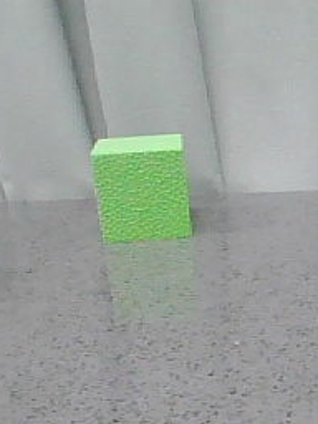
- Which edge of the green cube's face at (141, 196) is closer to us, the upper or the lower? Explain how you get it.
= Normal (right, down, forward): x=0.02, y=0.27, z=-0.96
Result: The upper edge
